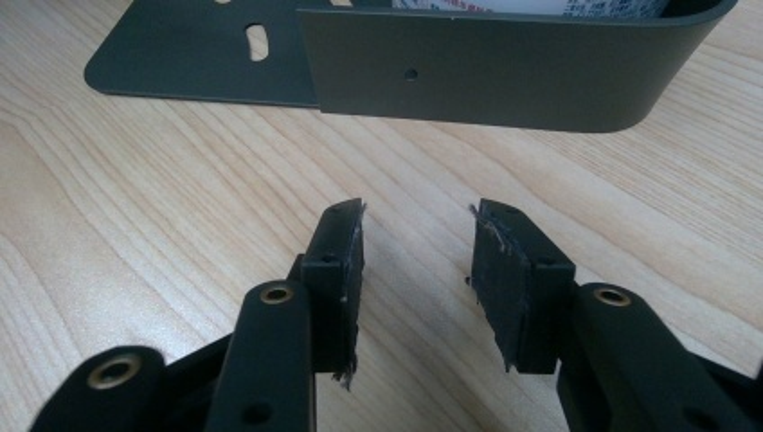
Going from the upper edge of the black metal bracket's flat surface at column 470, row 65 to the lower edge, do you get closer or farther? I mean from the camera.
Farther
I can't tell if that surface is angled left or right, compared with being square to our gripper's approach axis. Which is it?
Left
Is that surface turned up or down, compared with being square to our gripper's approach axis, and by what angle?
43° down
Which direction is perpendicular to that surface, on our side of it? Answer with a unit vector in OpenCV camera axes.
[-0.12, 0.87, -0.48]
